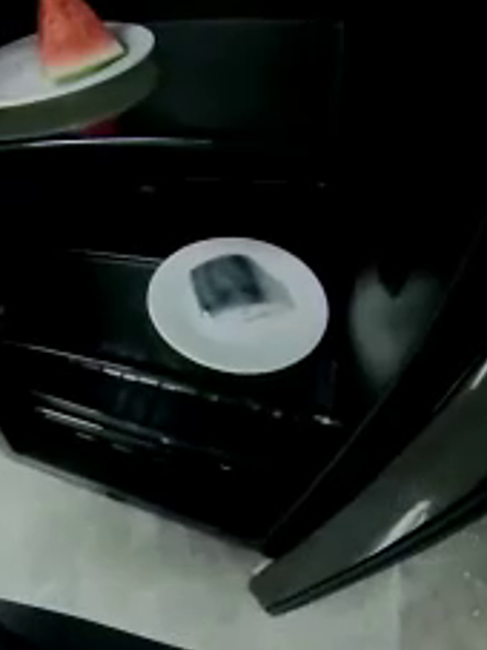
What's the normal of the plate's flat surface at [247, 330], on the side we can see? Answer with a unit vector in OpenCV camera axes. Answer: x=0.06, y=-0.54, z=-0.84
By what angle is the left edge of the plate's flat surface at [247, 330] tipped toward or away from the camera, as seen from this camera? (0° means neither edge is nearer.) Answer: Toward the camera by 5 deg
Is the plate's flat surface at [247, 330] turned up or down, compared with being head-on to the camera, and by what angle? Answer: Up by 32 deg
